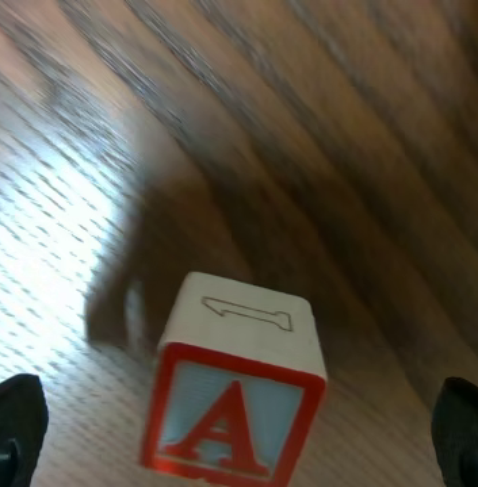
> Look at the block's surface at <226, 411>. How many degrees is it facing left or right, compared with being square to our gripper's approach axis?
left by 2°
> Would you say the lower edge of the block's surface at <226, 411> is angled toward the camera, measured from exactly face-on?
no
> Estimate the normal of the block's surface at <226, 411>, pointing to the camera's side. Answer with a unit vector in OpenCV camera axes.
(-0.02, 0.30, -0.95)
